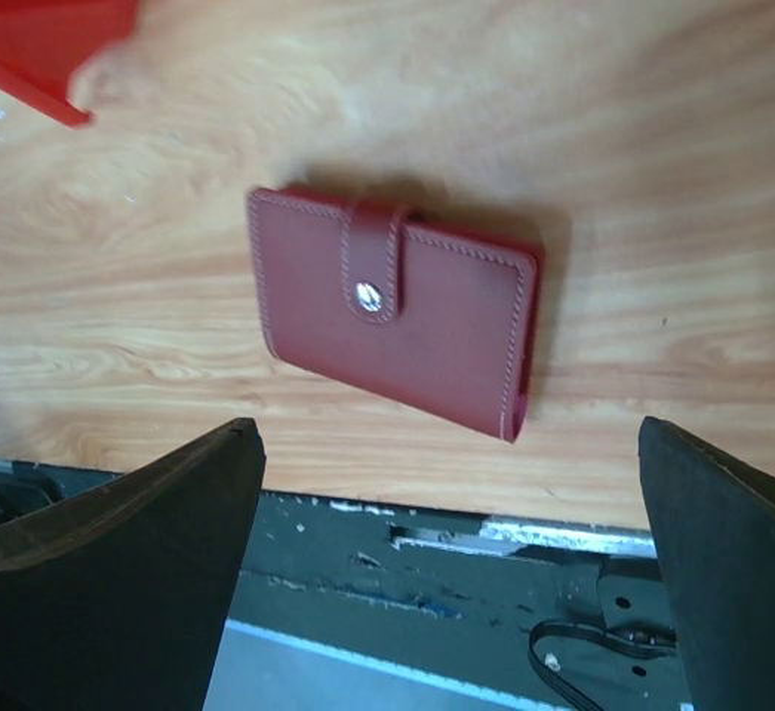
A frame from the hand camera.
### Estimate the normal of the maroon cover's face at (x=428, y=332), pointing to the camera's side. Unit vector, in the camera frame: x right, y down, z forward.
(-0.50, 0.50, -0.71)

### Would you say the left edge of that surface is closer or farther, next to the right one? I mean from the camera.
Farther

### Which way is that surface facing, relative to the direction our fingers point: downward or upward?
Upward

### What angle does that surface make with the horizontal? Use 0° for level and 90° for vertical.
1 degree

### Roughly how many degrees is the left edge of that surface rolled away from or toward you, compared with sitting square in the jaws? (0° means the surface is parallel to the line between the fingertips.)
Away from me by 25 degrees

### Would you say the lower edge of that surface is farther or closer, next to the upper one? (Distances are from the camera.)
Farther

